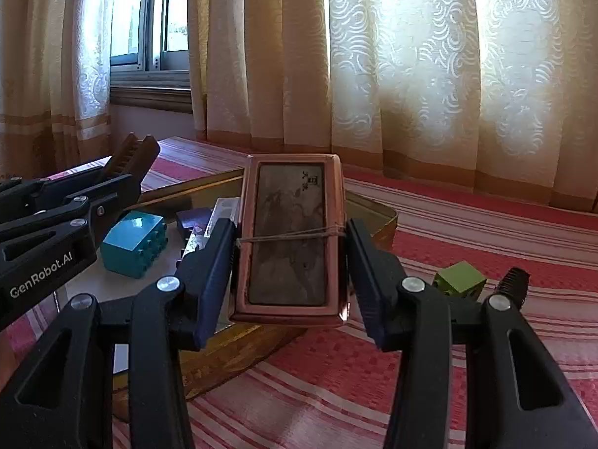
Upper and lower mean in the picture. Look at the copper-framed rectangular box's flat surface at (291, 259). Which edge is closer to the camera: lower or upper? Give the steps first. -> Normal (right, down, forward): [-0.03, -0.40, -0.92]
Result: the lower edge
